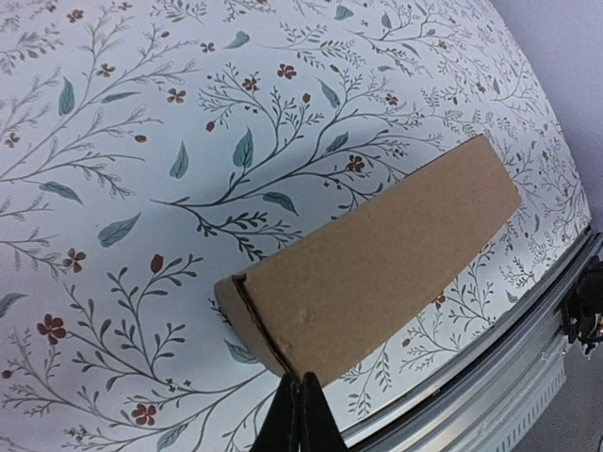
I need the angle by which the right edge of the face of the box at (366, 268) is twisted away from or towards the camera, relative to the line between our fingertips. Away from the camera by 18 deg
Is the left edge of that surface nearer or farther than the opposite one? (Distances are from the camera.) Nearer
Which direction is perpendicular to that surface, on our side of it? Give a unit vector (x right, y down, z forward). x=0.32, y=-0.28, z=-0.91
